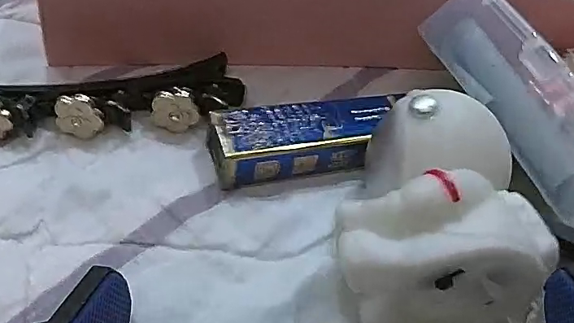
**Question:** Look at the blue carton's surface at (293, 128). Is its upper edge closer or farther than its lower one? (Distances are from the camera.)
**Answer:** farther

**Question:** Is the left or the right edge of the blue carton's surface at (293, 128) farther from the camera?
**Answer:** right

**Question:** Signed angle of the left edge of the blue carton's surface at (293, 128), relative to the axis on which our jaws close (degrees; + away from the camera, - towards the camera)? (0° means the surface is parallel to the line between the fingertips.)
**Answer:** -15

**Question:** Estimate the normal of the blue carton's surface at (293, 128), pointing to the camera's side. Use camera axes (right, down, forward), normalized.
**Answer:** (0.21, -0.58, -0.79)

